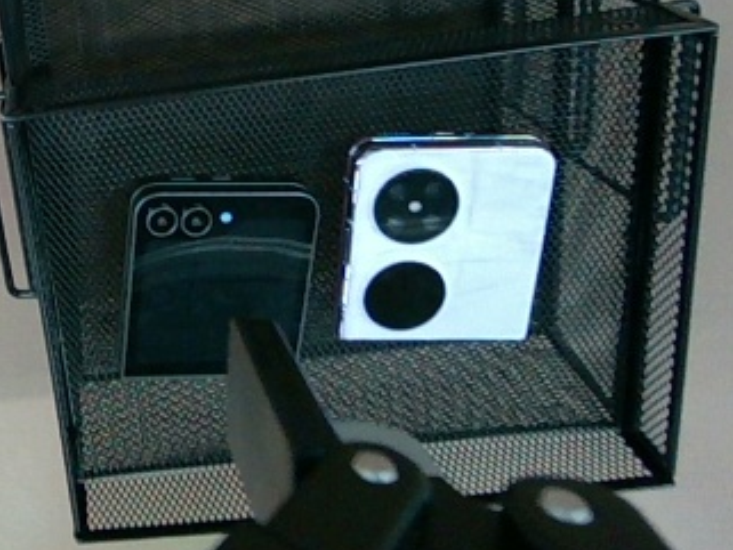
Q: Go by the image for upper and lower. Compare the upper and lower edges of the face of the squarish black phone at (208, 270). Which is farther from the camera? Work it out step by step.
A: Normal (right, down, forward): (0.29, 0.55, -0.79)
Result: Lower
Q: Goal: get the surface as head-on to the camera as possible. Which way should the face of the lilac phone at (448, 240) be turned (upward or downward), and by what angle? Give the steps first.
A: Normal (right, down, forward): (0.32, 0.52, -0.79)
Result: Turn it up by 32 degrees
